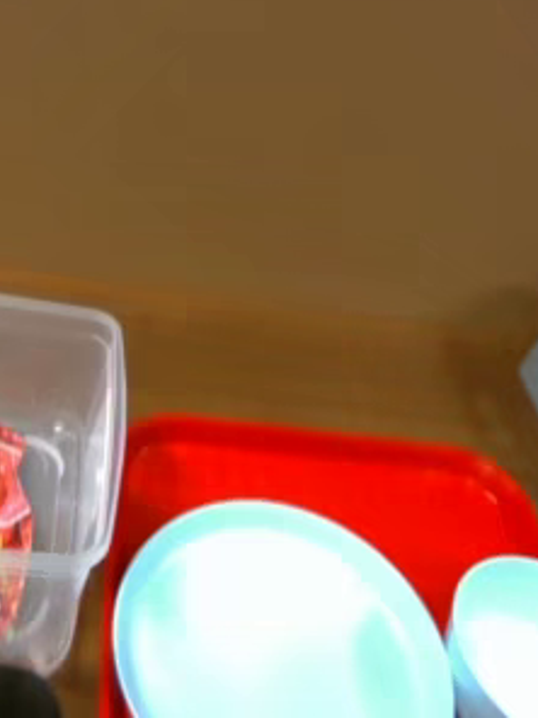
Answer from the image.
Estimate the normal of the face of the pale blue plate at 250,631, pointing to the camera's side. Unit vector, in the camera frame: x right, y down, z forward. (0.27, -0.72, -0.63)
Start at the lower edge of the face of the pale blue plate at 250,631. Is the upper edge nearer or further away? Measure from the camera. further away
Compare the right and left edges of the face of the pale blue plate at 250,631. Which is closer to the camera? the left edge
